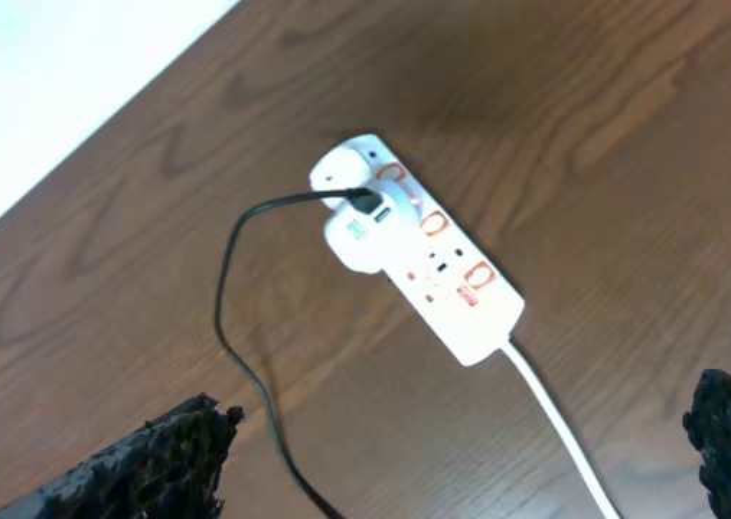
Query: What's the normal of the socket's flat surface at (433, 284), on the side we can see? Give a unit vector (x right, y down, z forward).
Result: [-0.38, -0.07, -0.92]
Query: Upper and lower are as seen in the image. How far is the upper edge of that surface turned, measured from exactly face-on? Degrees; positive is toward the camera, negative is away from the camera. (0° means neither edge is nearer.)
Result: -1
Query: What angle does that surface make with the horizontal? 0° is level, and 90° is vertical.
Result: 5 degrees
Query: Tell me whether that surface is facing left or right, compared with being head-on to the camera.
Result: left
